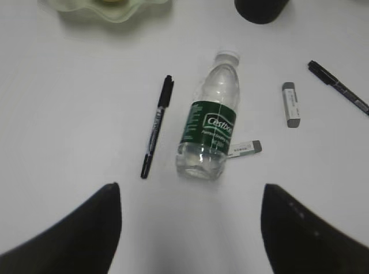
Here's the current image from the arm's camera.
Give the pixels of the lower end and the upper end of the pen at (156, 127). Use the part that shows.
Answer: (142, 178) and (170, 76)
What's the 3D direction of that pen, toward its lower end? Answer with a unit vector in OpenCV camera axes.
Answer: [-0.22, 0.93, -0.29]
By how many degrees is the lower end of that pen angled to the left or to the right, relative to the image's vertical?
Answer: 15 degrees left.
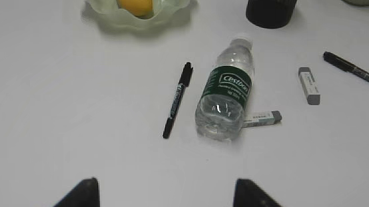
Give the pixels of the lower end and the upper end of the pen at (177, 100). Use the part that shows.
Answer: (164, 138) and (190, 62)
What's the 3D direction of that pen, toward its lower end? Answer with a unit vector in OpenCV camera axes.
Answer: [-0.24, 0.73, -0.64]
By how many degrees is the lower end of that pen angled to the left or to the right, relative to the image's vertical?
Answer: 19 degrees left.
